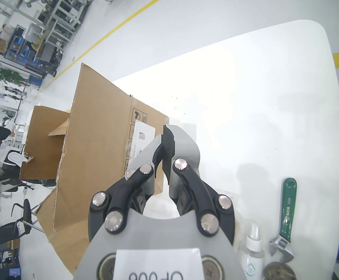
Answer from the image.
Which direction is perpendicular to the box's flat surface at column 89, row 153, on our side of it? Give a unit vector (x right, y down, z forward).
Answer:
[0.91, 0.09, -0.40]
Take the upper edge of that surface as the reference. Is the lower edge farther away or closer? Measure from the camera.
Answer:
farther away
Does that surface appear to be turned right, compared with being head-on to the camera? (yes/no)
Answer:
yes
